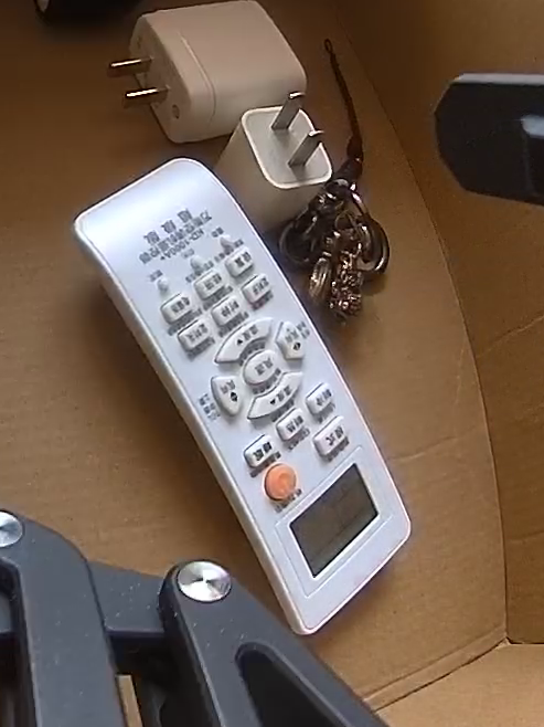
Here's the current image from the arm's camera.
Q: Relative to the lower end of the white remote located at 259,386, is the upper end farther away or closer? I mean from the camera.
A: closer
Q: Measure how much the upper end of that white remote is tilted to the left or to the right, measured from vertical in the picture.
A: 28° left
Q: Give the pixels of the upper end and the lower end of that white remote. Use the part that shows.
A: 131,178 and 361,604
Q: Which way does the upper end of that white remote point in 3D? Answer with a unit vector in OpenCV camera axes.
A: x=-0.52, y=-0.84, z=-0.14
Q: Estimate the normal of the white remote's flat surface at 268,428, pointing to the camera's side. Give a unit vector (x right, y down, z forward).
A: x=0.50, y=-0.18, z=-0.84
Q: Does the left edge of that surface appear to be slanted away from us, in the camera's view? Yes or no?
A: no
